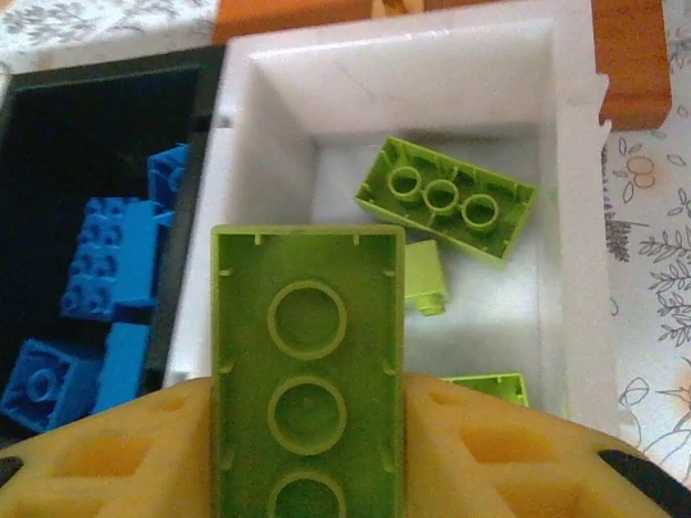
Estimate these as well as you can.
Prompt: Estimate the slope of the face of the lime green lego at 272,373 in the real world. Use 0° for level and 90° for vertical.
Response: 24 degrees

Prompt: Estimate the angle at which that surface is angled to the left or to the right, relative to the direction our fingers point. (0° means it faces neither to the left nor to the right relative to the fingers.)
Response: 3 degrees left

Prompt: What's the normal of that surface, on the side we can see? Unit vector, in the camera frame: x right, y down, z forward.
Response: (0.04, 0.03, -1.00)

